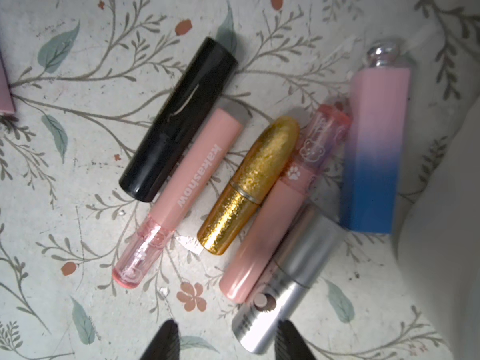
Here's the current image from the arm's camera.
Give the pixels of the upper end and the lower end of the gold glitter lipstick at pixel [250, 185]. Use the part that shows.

[293, 118] and [207, 250]

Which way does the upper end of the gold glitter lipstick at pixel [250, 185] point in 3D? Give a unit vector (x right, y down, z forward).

(0.57, -0.81, -0.15)

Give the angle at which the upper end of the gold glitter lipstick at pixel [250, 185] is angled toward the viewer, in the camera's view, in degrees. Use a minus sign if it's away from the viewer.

9

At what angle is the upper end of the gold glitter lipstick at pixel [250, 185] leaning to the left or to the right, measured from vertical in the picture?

right by 33°

